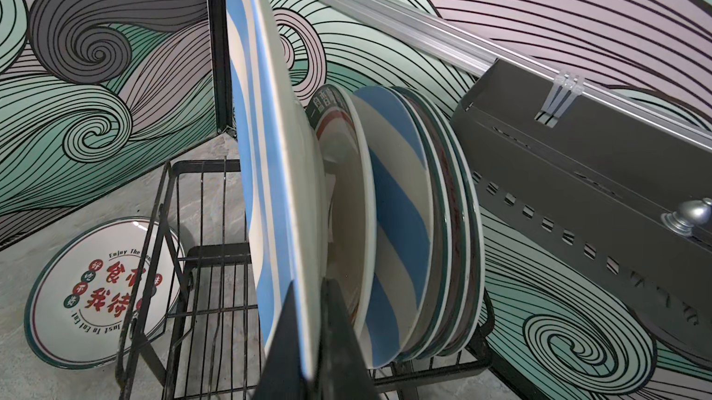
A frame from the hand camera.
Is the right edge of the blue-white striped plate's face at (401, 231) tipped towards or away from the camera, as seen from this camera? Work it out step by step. Normal (right, down, forward): x=-0.86, y=-0.04, z=-0.51
Result: towards
